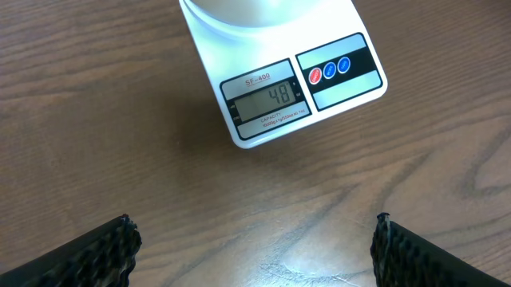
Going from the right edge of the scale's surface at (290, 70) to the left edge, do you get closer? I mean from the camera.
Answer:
yes
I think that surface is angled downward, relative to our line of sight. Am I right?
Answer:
no
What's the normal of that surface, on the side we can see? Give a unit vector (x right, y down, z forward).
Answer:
(0.10, -0.09, -0.99)
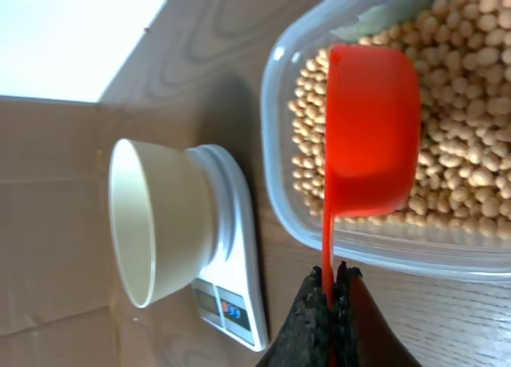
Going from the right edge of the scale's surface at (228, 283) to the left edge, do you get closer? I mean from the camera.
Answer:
no
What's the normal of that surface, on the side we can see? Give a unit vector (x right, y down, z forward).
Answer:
(-0.84, 0.17, -0.52)
